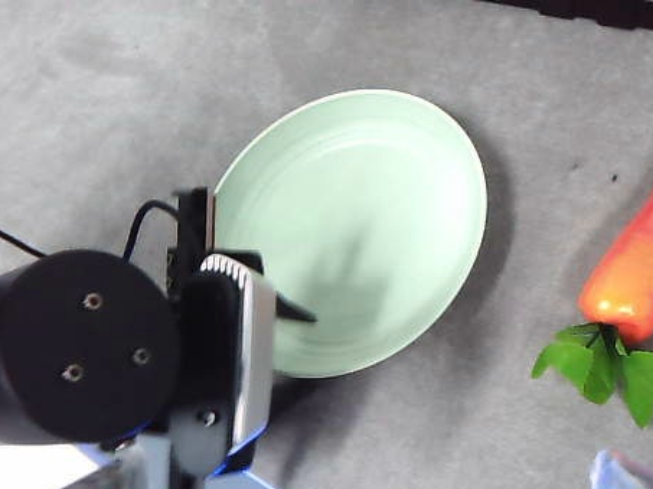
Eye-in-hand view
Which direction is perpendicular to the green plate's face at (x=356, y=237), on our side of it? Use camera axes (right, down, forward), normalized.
x=-0.43, y=-0.43, z=-0.79

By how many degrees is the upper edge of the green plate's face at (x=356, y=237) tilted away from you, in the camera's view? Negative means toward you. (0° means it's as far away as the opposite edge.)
29

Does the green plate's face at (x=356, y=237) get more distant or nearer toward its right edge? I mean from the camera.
Nearer

